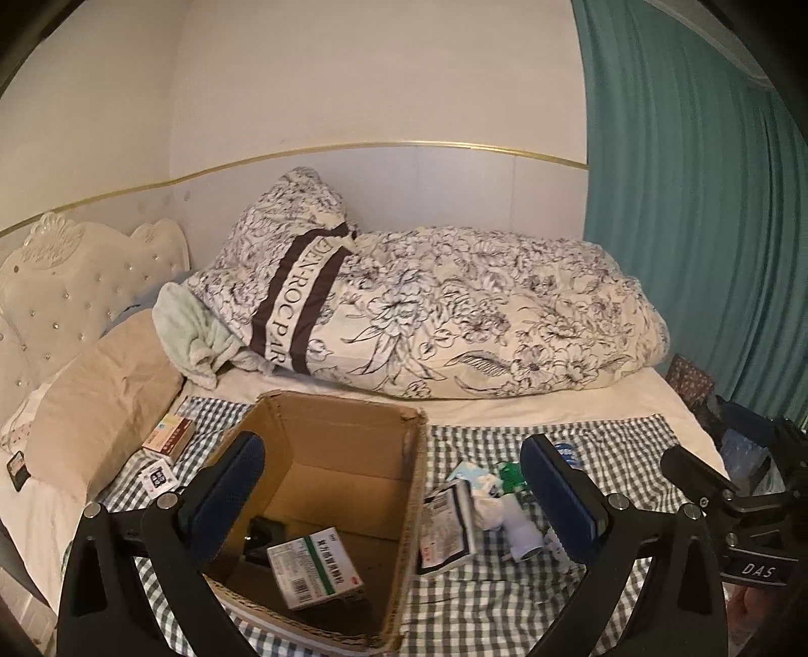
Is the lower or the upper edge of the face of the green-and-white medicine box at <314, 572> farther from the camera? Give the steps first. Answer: Normal (right, down, forward): [-0.01, -0.90, -0.43]
Result: Upper.
